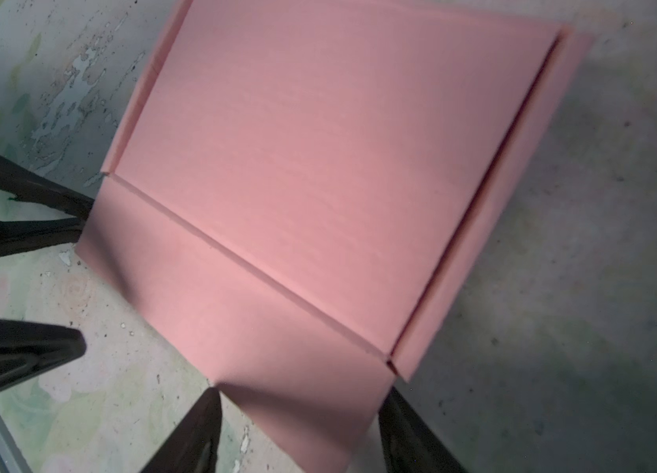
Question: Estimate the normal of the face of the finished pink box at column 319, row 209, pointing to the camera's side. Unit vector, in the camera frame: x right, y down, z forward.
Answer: (-0.22, -0.17, -0.96)

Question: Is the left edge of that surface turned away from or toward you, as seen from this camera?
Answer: away from me

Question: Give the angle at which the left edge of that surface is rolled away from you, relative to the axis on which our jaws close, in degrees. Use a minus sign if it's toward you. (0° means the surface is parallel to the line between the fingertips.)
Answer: 20

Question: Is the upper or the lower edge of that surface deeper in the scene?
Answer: the upper edge

